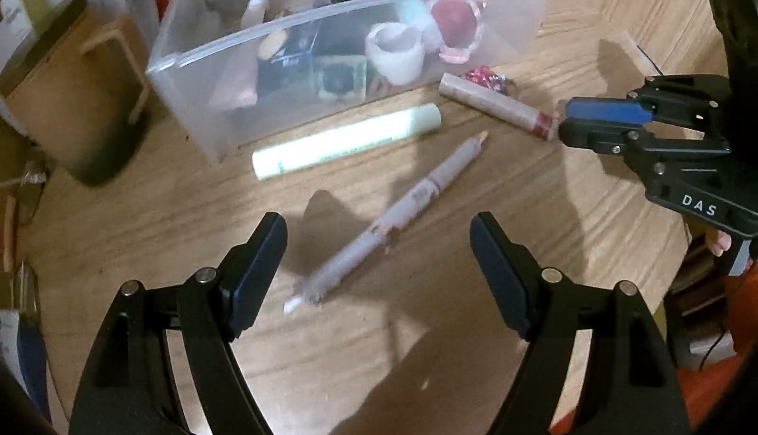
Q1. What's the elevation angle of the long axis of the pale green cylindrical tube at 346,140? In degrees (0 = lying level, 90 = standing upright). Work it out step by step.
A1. Ends: left 253,168; right 440,113
Axis, right to left (right, down, forward): (-0.94, 0.33, -0.13)
Up: (0.03, -0.34, -0.94)
Result: 1°

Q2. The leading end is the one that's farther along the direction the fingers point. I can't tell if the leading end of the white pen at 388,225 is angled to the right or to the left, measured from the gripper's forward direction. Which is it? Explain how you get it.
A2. Ends: right 487,131; left 282,310
Axis, left to right (right, down, forward): (0.74, -0.64, 0.20)
Fingers: (-0.01, -0.51, 0.86)
Result: Right

